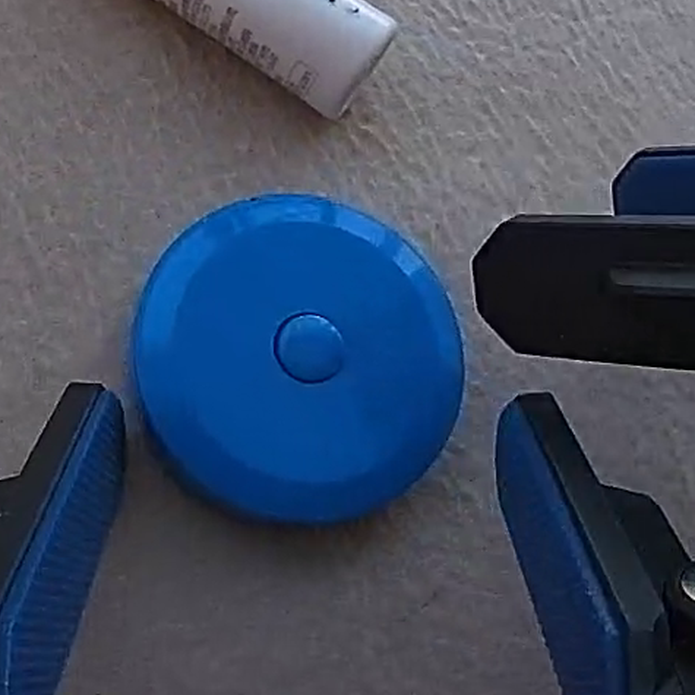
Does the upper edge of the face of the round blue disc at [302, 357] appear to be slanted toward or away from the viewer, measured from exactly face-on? away
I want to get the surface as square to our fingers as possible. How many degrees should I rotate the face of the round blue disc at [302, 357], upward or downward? turn it down by 36°
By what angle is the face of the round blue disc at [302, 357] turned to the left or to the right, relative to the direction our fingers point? right by 12°
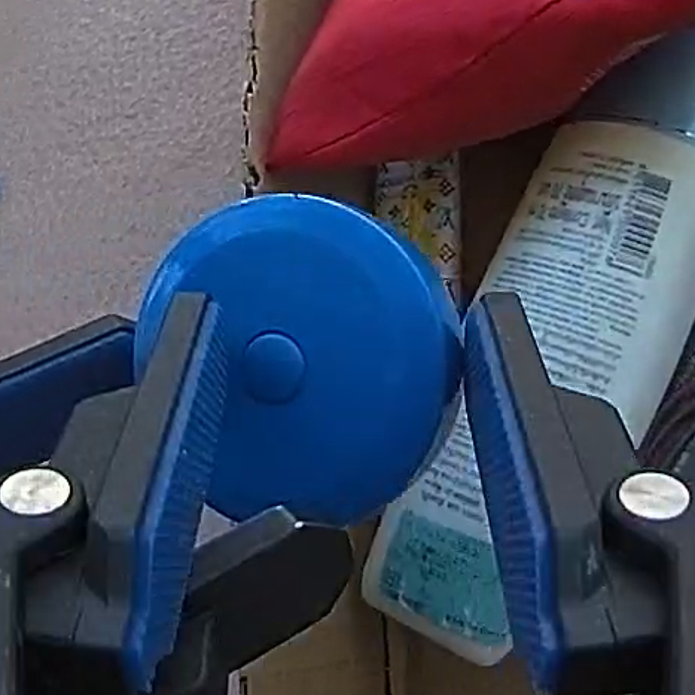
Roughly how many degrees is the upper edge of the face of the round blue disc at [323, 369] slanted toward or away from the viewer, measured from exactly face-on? toward by 7°
